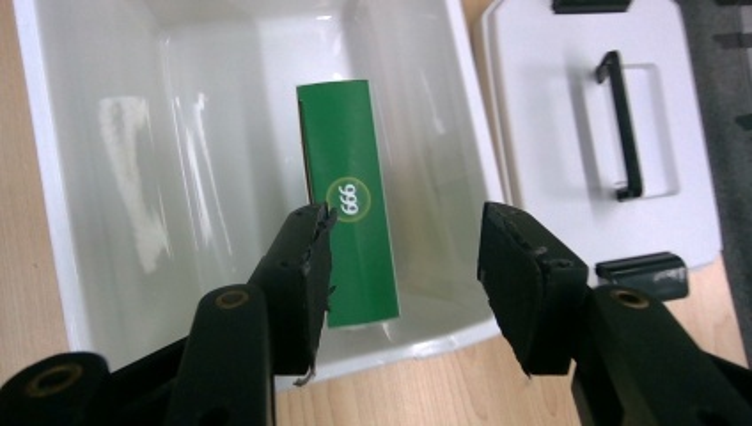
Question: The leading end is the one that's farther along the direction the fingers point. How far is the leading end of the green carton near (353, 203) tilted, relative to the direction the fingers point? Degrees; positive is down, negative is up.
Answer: -67

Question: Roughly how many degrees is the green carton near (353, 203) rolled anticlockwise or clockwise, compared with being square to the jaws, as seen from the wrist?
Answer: 12 degrees anticlockwise

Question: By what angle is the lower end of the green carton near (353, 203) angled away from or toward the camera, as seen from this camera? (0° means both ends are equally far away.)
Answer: 8 degrees toward

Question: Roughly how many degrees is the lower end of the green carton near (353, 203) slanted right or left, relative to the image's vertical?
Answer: 10 degrees right

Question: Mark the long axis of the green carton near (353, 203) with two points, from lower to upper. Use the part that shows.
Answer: (375, 321) and (331, 82)

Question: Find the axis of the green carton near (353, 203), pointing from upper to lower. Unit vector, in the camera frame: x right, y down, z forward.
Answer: (0.18, 0.98, -0.09)

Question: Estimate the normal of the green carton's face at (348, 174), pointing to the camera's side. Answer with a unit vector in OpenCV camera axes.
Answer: (0.12, -0.12, -0.98)

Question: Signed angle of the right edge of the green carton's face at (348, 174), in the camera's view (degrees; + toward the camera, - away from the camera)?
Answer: -3

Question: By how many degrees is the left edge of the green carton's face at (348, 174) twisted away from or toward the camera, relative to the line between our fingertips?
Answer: 7 degrees toward

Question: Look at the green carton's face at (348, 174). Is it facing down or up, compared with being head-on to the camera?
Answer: up

